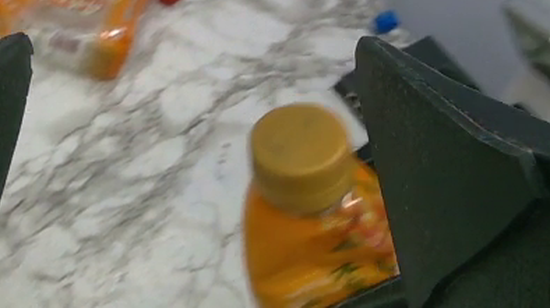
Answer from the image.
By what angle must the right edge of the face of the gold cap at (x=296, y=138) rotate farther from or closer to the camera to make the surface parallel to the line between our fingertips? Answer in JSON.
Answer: {"turn": "farther", "degrees": 8}
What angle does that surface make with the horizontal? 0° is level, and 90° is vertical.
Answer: 33°.
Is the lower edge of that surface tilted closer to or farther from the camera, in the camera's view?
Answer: Closer.
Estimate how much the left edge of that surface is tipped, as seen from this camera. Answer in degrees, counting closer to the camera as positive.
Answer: -5
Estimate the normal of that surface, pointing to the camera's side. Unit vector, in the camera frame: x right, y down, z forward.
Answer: (-0.08, -0.68, -0.73)
